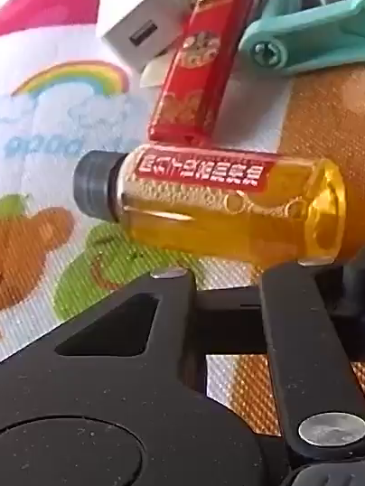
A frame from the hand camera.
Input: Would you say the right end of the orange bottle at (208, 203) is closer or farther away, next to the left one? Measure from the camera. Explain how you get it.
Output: Ends: right (345, 218); left (73, 182)
Axis, left to right (right, down, forward): [0.89, 0.11, -0.45]
Result: Closer.
